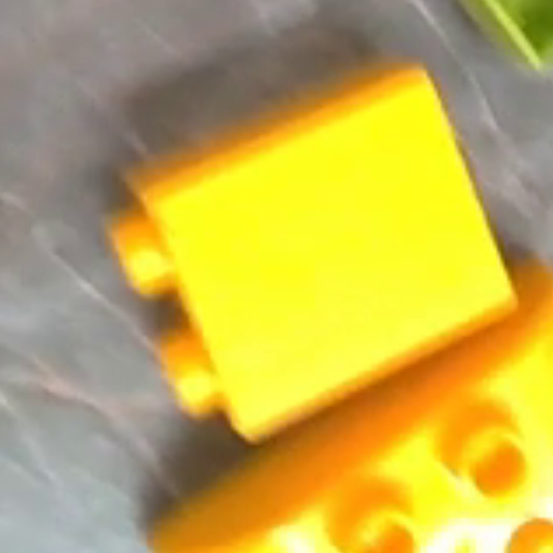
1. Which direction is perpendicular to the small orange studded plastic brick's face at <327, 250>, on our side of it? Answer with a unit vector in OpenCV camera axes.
[0.26, 0.18, -0.95]
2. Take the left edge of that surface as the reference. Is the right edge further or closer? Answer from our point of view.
Further
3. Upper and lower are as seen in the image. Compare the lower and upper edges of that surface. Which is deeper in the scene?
The lower edge
